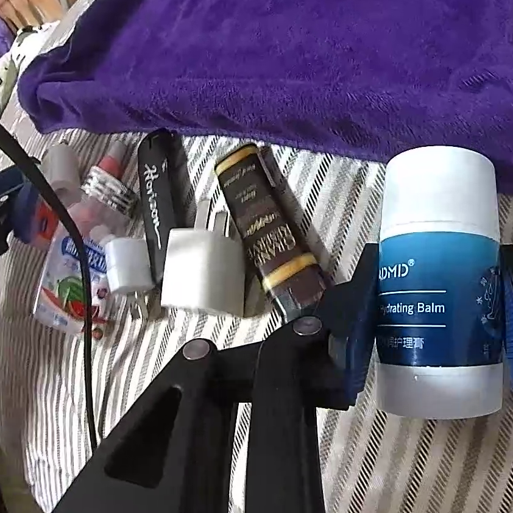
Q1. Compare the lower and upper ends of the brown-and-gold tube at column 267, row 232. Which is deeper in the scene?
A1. upper

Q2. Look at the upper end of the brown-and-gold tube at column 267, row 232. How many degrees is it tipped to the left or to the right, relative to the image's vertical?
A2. 26 deg left

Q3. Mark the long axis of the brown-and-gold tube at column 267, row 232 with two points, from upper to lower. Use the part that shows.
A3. column 231, row 151 and column 310, row 310

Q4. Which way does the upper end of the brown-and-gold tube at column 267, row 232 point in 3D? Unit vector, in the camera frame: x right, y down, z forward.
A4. [-0.38, -0.80, 0.45]

